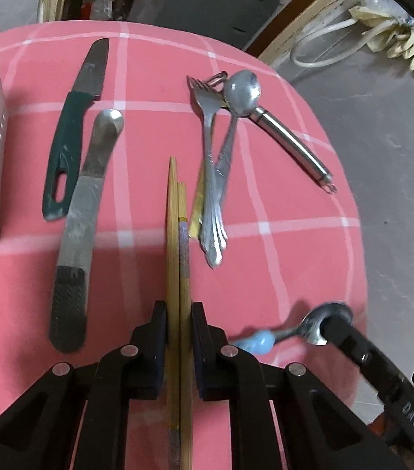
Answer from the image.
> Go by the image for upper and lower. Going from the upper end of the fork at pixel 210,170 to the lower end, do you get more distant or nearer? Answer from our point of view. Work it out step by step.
Ends: lower 211,267; upper 204,75
Axis, upper to lower (right, down, forward): x=0.00, y=0.99, z=-0.14
Result: Nearer
